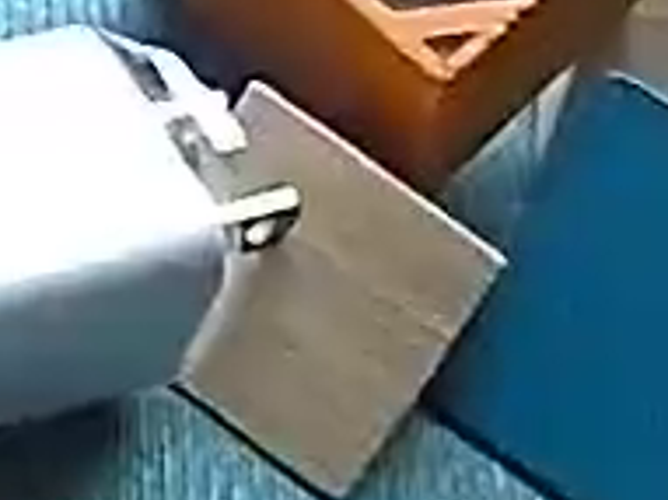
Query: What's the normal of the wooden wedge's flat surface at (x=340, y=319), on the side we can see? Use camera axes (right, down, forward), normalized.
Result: [0.00, -0.15, -0.99]
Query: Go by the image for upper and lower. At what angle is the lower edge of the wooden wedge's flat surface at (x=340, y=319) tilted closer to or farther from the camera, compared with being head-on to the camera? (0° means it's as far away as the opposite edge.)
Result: Closer to the camera by 7°
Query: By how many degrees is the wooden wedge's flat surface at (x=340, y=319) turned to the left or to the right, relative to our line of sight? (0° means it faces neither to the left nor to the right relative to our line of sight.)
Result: 0°
